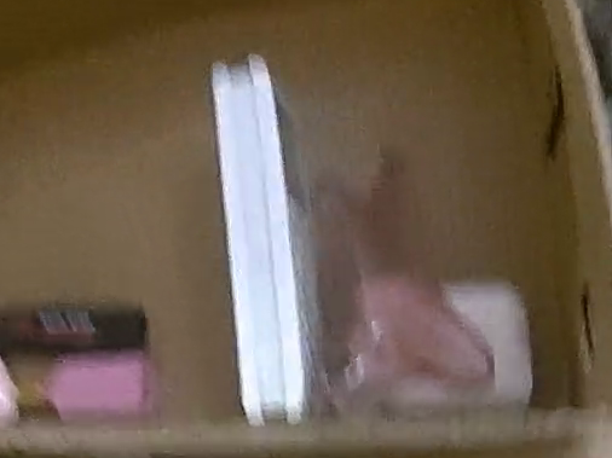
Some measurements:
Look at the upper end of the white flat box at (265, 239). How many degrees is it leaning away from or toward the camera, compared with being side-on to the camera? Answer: Away by 16 degrees
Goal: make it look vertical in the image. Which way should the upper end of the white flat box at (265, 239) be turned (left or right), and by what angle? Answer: Turn it right by 7 degrees
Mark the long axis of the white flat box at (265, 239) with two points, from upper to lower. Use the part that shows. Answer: (240, 58) and (286, 422)
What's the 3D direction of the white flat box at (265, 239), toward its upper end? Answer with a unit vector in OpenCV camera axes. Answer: (-0.12, -0.96, 0.27)
